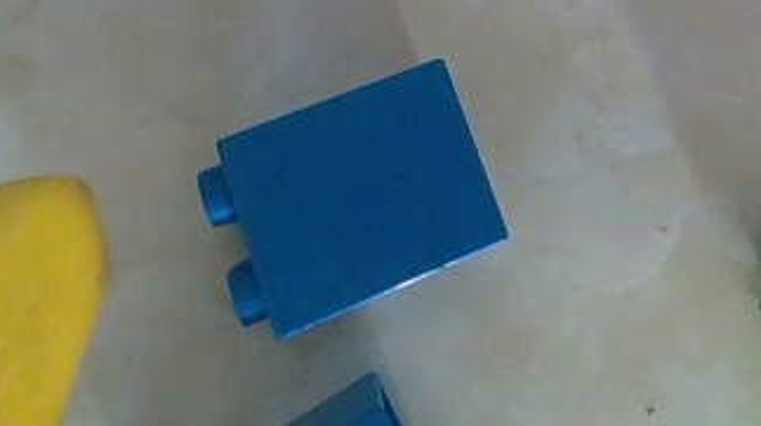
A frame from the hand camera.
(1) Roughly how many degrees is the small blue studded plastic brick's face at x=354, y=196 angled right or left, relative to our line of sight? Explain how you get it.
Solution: Normal (right, down, forward): [0.03, 0.00, -1.00]
Result: 0°
